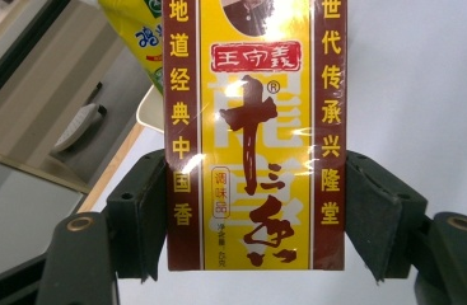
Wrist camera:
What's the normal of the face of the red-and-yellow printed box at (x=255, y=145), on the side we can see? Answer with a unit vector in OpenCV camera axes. [0.01, 0.08, -1.00]
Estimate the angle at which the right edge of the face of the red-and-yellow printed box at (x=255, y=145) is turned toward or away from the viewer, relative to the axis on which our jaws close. 1 deg toward the viewer.
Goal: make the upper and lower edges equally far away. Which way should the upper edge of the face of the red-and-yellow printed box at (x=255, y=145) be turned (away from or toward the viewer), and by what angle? Turn it 3 deg away from the viewer.
